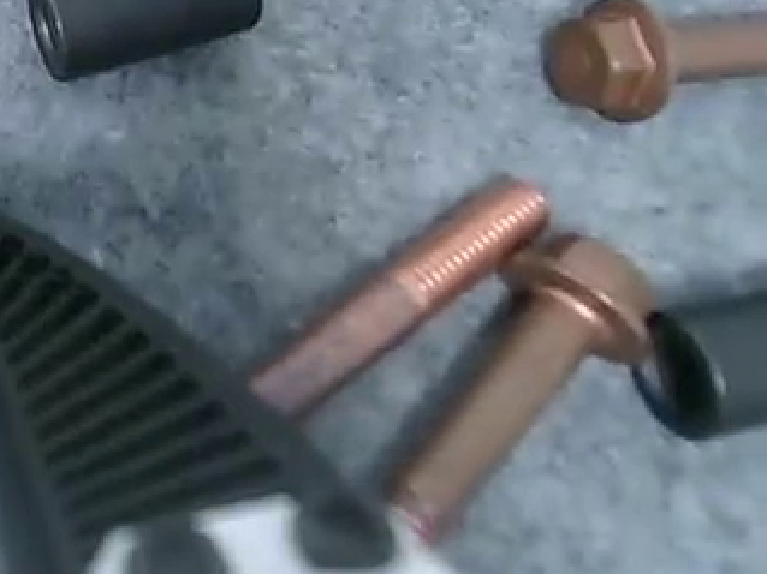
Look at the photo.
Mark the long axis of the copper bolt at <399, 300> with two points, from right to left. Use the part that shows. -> <539, 190> and <265, 407>
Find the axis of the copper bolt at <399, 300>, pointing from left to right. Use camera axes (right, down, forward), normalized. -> x=0.67, y=-0.56, z=0.48
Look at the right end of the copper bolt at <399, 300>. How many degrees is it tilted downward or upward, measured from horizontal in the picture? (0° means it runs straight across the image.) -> Upward by 38 degrees
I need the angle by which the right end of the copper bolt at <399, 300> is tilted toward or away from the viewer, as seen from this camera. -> Away from the viewer by 30 degrees
